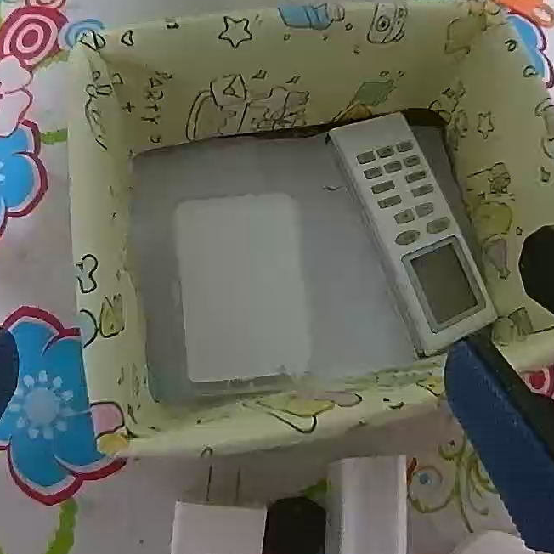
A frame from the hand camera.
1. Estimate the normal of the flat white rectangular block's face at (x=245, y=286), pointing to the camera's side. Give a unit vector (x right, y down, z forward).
(0.09, -0.24, -0.97)
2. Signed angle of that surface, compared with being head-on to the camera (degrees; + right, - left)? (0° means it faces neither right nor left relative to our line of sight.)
2
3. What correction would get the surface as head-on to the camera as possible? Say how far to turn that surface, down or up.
turn it down by 13 deg
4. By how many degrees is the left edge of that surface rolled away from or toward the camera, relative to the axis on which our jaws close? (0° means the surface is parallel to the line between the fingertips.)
away by 1 deg
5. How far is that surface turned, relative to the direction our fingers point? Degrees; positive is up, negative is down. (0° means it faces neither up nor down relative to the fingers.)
40
